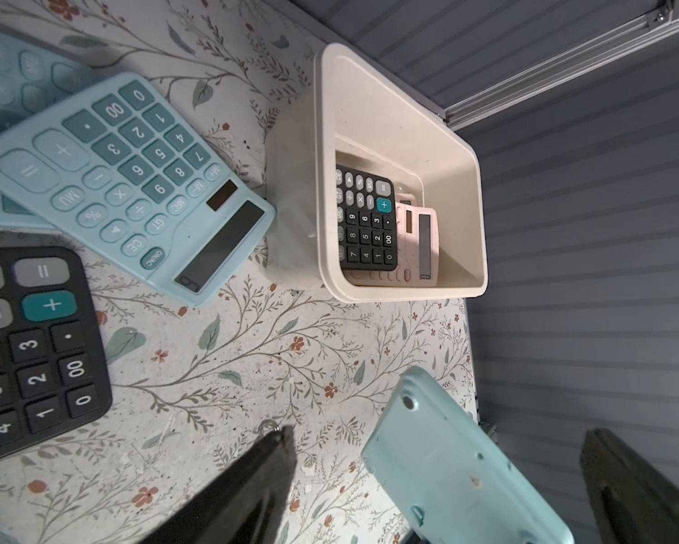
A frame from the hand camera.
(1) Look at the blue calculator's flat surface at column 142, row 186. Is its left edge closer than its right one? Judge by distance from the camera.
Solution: Yes.
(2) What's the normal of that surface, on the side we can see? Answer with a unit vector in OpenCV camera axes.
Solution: x=0.67, y=-0.04, z=-0.74
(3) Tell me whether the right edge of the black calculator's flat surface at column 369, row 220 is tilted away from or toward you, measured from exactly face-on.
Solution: Away from me.
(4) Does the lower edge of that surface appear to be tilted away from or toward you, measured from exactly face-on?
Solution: Toward me.
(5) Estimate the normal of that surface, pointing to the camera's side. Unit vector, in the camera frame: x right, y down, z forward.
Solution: x=0.40, y=-0.16, z=-0.90
